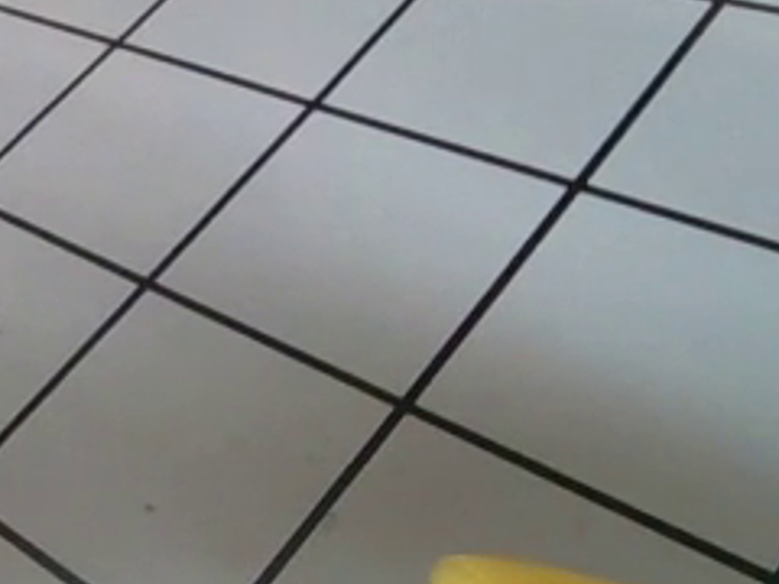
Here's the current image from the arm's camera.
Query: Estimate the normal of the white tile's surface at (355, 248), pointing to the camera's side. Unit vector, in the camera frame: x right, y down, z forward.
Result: [-0.12, -0.65, -0.75]
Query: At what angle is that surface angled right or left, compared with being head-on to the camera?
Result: left by 11 degrees
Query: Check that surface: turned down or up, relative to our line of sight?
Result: up
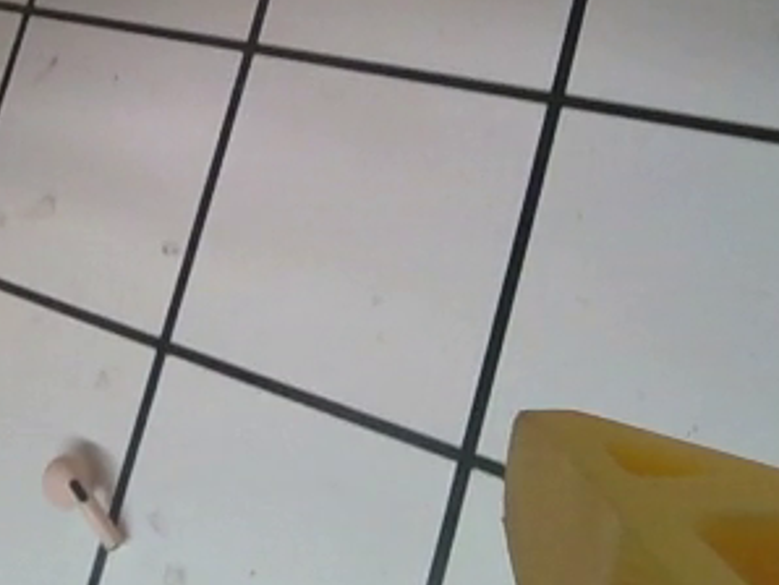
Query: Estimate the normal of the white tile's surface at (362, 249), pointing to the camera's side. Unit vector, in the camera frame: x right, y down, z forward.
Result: [-0.33, -0.10, -0.94]
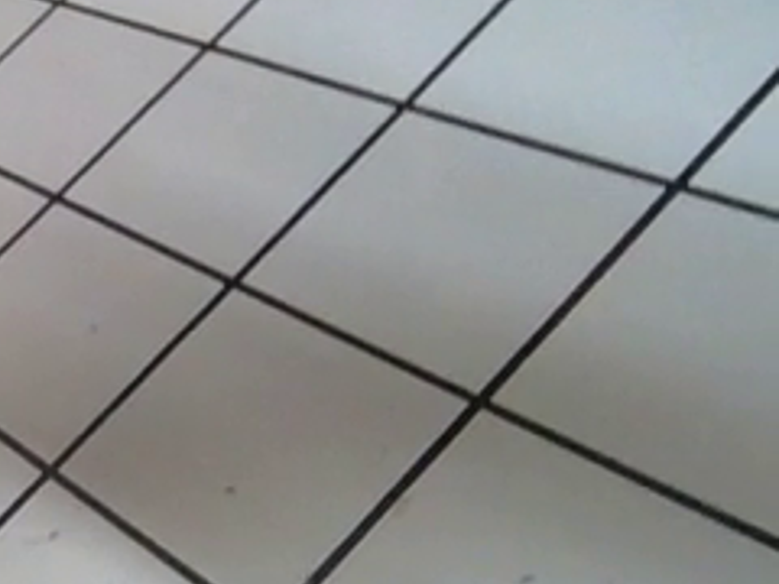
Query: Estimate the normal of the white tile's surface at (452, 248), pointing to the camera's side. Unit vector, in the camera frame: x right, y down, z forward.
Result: [-0.19, -0.62, -0.76]
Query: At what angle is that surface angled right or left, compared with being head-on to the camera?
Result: left by 12 degrees
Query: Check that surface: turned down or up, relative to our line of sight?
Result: up
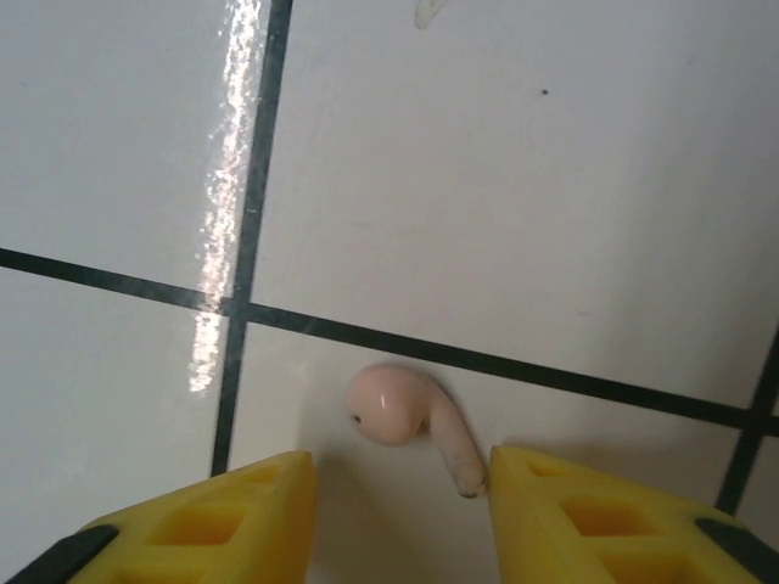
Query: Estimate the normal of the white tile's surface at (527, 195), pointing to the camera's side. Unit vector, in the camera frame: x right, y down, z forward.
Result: [-0.13, 0.16, -0.98]
